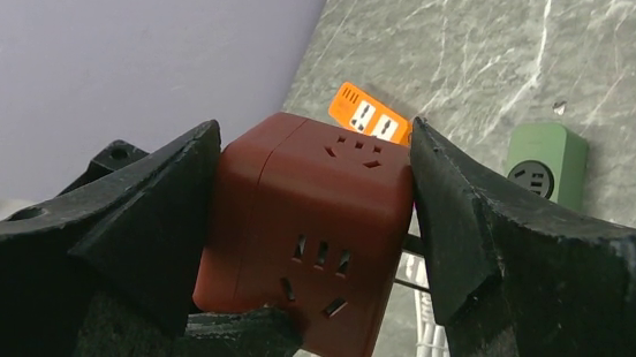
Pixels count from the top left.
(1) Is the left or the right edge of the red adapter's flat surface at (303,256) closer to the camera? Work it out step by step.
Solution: Normal (right, down, forward): [-0.24, 0.31, -0.92]
Result: the right edge
